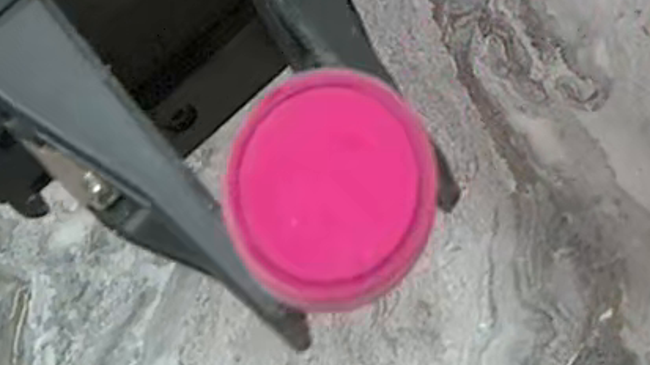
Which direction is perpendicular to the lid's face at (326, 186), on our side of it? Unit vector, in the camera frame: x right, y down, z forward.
x=-0.08, y=-0.18, z=-0.98
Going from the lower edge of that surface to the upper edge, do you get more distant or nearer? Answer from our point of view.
more distant
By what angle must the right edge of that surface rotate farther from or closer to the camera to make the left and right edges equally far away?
turn it farther from the camera by 5°
